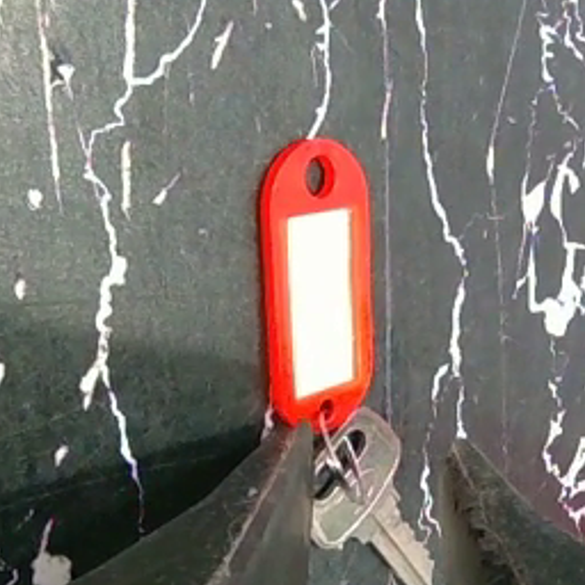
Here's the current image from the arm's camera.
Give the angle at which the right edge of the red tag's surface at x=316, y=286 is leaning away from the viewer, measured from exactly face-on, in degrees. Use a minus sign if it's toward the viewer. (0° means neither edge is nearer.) 45
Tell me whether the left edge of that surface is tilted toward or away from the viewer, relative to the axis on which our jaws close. Toward the viewer
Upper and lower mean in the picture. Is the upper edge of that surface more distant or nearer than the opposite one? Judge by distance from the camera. Nearer
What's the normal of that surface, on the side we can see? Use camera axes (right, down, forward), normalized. [0.69, 0.12, -0.72]
